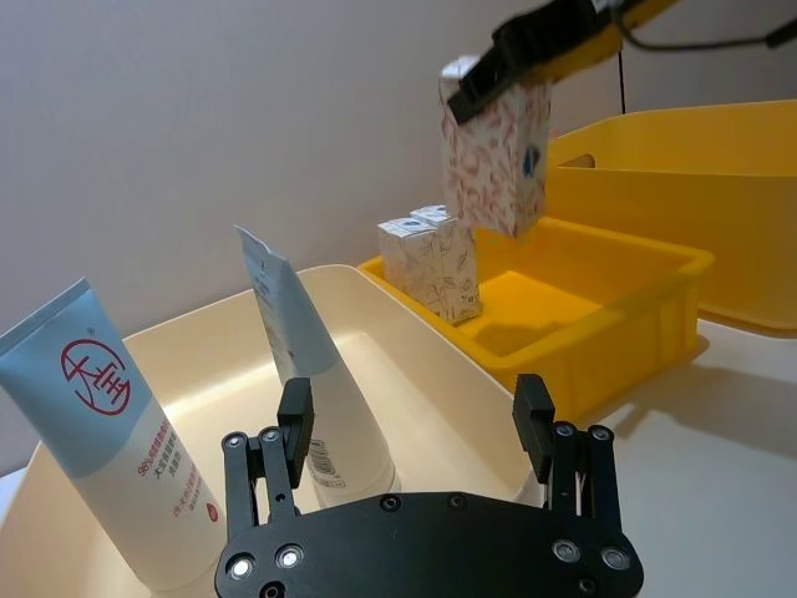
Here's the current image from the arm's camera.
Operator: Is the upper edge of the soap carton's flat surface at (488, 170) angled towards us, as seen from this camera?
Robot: Yes
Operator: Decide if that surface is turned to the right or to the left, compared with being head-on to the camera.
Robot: Left
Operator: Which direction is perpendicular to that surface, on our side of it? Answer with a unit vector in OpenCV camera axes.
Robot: x=-0.75, y=0.46, z=-0.47
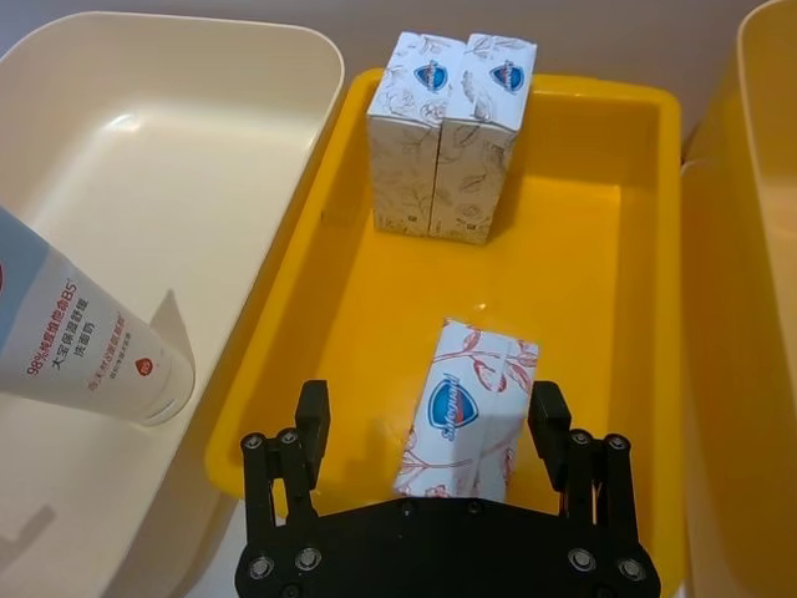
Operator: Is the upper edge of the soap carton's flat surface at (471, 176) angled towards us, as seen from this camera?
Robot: Yes
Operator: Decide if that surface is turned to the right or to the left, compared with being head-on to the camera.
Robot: Left
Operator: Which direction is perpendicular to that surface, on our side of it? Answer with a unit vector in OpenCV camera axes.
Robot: x=-0.23, y=0.88, z=-0.42
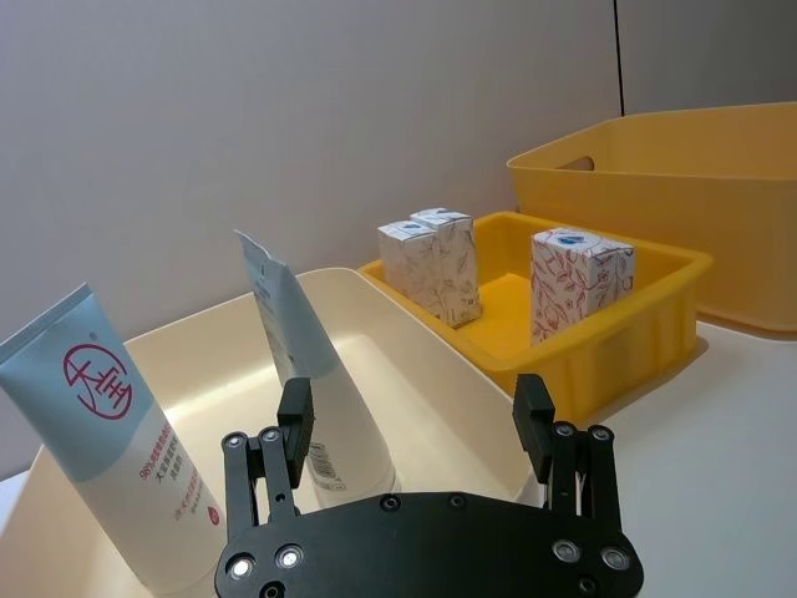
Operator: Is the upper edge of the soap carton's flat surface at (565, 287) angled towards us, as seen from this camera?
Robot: Yes
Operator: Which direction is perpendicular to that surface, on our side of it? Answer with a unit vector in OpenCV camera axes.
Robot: x=-0.92, y=0.27, z=-0.27
